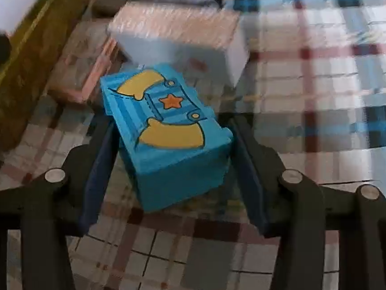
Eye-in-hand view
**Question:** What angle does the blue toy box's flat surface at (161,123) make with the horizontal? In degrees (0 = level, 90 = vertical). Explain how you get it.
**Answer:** Normal (right, down, forward): x=0.02, y=-0.59, z=-0.81
Up: x=-0.23, y=-0.40, z=-0.89
Result: 19 deg

